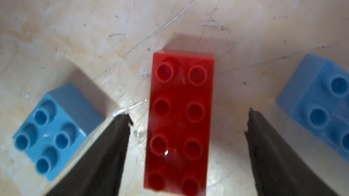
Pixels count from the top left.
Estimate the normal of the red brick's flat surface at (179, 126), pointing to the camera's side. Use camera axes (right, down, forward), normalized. x=-0.14, y=0.29, z=-0.95
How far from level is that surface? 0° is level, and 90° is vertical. 1°.
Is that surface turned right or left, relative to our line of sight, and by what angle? 7° left.
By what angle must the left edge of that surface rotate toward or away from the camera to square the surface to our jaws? Turn it 5° toward the camera.
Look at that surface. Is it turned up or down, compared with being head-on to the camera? Down.
